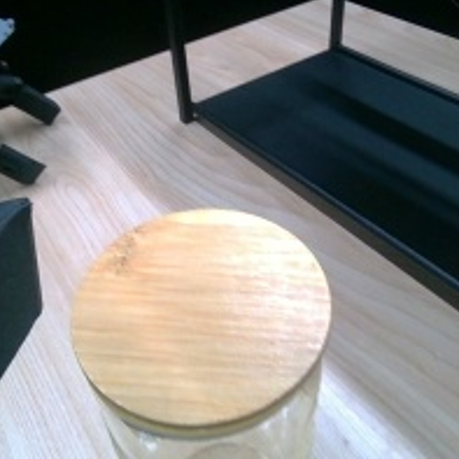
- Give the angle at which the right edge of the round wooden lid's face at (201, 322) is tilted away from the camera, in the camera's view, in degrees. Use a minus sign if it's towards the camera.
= -7
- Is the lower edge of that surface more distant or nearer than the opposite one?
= Nearer.
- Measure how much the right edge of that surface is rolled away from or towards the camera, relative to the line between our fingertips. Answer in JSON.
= {"direction": "towards", "degrees": 4}
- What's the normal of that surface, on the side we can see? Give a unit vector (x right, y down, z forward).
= x=-0.06, y=-0.71, z=-0.70
